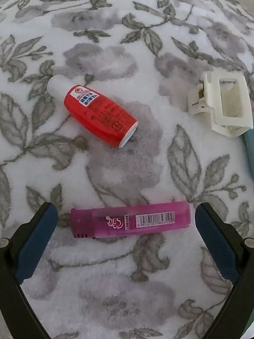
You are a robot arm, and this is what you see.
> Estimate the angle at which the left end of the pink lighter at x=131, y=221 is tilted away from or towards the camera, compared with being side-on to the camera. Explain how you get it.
Ends: left x=71, y=225; right x=190, y=212
Axis, right to left (right, down, forward): (-0.99, 0.07, -0.11)
Result: 7 degrees towards
